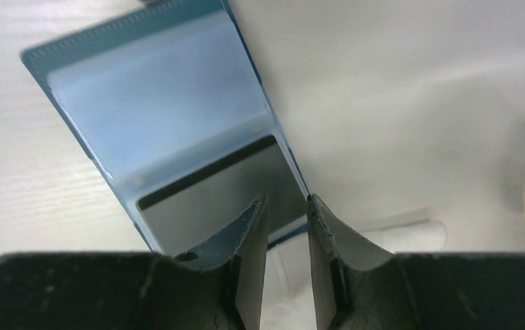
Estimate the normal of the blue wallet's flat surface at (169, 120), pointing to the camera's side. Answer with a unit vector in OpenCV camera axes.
x=0.17, y=0.16, z=-0.97
